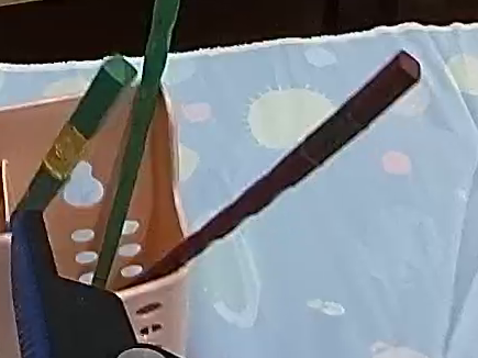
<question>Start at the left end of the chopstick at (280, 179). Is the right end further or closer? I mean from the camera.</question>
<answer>Closer</answer>
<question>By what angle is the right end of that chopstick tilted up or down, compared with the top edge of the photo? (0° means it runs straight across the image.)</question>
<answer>39 deg up</answer>
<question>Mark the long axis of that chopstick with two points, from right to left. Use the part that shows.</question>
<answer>(416, 60) and (134, 287)</answer>
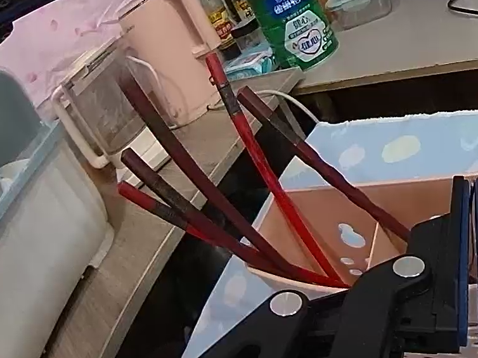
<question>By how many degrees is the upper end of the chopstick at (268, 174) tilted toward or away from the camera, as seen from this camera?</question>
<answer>8 deg toward</answer>
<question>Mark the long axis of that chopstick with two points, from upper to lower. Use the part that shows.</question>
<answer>(209, 53) and (342, 288)</answer>
